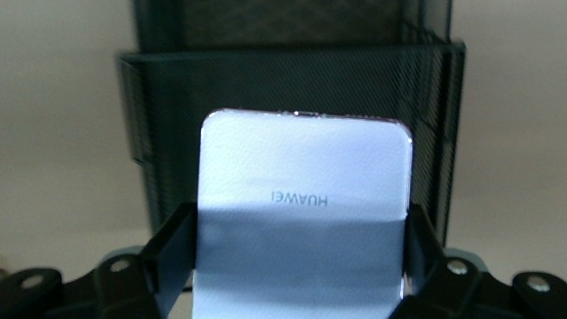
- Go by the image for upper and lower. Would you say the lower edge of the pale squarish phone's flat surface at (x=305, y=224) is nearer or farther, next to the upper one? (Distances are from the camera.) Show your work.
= Normal (right, down, forward): x=-0.16, y=0.19, z=-0.97
Result: Farther.
